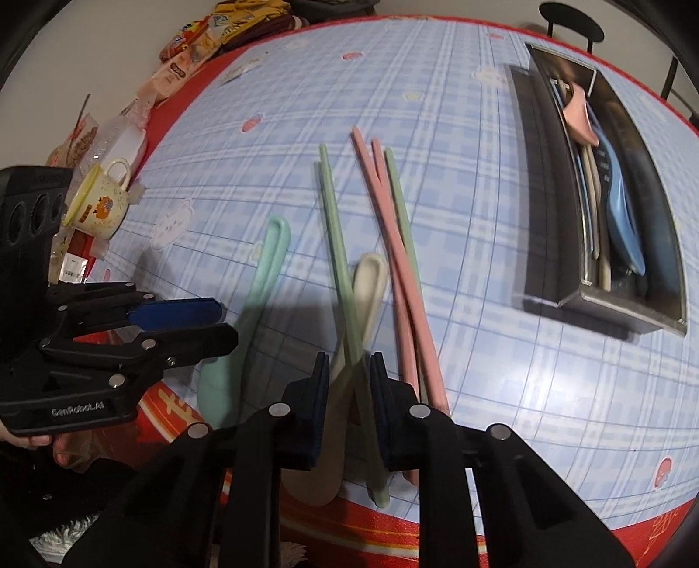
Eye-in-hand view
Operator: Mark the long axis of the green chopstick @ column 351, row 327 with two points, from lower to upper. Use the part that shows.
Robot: column 383, row 507 and column 320, row 144
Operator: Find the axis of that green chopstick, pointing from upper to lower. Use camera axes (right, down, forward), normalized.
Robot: x=0.16, y=0.91, z=-0.38
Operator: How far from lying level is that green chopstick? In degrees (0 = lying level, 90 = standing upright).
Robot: 1°.
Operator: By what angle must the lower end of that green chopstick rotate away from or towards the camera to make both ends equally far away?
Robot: Turn it away from the camera by 23°.
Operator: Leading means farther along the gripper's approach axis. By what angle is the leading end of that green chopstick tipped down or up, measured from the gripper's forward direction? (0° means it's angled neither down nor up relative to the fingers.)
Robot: Up by 54°.
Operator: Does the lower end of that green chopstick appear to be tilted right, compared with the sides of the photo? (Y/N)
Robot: Y
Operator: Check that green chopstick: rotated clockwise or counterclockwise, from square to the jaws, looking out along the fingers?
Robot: Counterclockwise.
